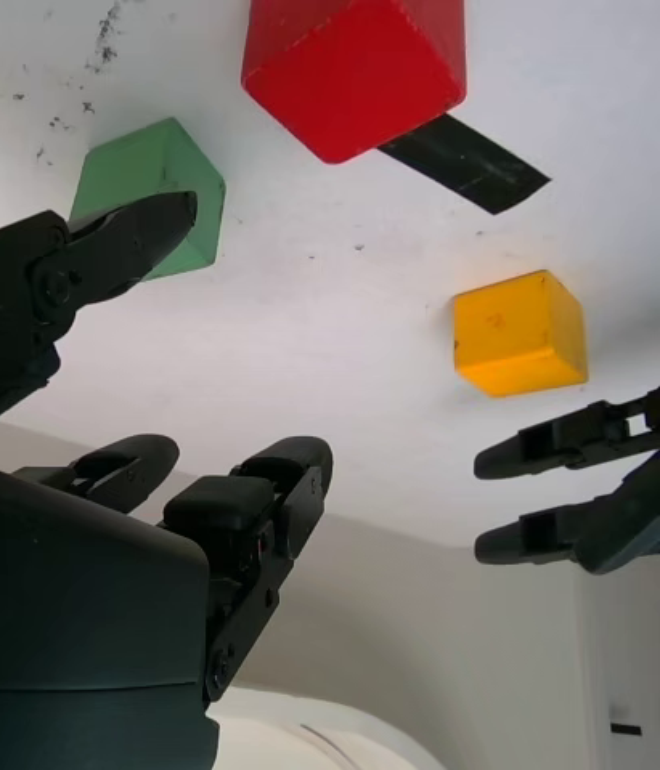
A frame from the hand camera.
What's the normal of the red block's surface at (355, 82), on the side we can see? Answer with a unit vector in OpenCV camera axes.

[-0.09, 0.93, -0.37]

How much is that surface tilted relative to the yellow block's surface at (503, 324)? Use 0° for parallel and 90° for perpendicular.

88°

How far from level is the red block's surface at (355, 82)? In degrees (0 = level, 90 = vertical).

3°

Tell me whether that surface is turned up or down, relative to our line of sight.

Down

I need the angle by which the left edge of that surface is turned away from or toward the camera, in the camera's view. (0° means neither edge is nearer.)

Away by 2°

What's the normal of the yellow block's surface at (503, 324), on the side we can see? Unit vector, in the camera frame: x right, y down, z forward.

[-0.67, -0.30, -0.68]

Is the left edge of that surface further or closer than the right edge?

Further

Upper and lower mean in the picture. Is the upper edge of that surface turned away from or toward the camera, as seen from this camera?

Away

